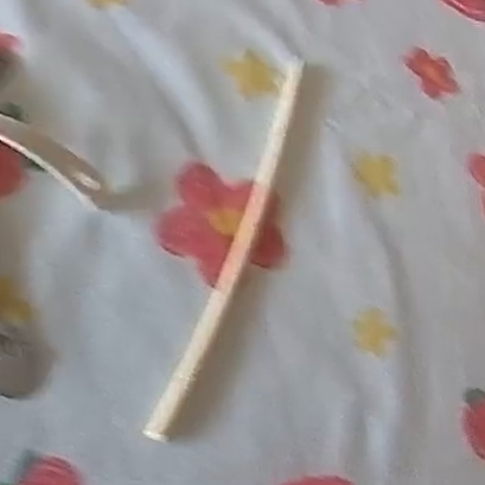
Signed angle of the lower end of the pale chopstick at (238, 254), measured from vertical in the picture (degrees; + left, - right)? 21
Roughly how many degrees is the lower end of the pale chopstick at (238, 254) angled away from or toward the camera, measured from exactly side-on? toward the camera by 40 deg
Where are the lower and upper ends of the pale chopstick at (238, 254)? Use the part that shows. (153, 439) and (298, 60)
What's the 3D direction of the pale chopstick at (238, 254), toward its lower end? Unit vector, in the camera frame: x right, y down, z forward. (-0.29, 0.74, -0.61)
